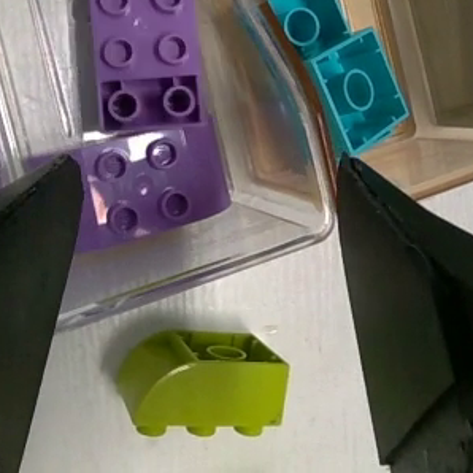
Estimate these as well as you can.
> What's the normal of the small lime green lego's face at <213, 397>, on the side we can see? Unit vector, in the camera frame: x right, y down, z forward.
[0.33, 0.14, -0.93]
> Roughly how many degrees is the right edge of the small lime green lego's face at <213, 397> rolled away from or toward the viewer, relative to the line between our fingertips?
19° away
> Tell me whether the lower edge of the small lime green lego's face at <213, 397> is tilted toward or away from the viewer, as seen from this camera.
away
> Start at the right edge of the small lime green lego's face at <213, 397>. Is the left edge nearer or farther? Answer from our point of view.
nearer
